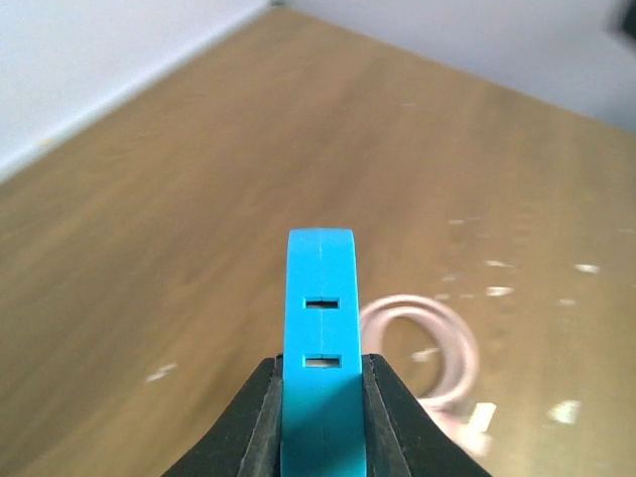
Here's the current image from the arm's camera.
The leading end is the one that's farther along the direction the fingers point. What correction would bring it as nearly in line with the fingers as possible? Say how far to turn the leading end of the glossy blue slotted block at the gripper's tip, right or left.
0°
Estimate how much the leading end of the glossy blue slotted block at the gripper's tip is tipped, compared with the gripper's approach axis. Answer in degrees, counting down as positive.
-36
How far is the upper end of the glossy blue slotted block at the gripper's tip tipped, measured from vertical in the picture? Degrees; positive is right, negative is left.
-1
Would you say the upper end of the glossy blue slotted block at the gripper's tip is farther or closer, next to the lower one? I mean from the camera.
Farther
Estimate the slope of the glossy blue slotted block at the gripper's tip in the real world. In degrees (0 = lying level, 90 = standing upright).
9°
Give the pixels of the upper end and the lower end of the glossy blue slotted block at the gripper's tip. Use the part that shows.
(320,229) and (323,476)
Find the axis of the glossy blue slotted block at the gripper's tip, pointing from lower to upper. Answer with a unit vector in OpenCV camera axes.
[-0.01, -0.88, 0.48]
